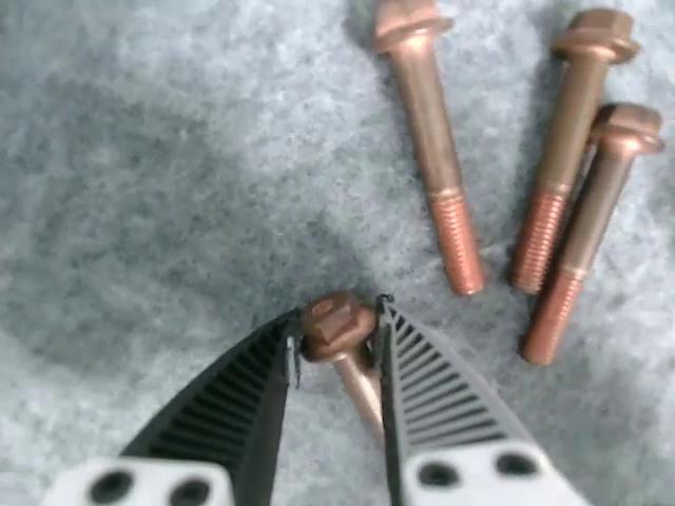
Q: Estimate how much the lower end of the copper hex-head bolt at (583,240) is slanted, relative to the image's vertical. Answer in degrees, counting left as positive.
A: 22
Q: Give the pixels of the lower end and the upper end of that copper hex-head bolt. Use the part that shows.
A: (534,363) and (636,104)
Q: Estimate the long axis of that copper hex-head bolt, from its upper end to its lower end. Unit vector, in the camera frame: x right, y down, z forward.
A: [-0.33, 0.94, 0.09]
